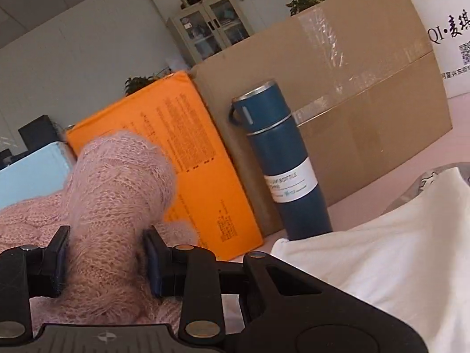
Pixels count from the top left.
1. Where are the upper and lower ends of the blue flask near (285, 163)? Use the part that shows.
(250, 89) and (312, 239)
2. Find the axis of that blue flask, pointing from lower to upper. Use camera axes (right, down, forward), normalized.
[-0.42, -0.86, -0.28]
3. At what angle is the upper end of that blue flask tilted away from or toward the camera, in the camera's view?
19° toward the camera
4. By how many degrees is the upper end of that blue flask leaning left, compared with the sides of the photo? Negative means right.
22
